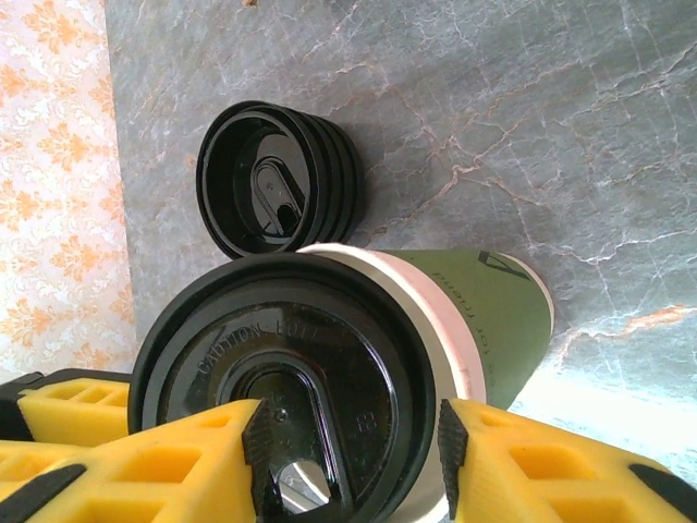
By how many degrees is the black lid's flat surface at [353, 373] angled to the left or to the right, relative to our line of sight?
8 degrees left.

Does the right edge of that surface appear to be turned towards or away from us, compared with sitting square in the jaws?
Towards.

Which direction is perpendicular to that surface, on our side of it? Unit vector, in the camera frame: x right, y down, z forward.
(-0.15, -0.02, -0.99)

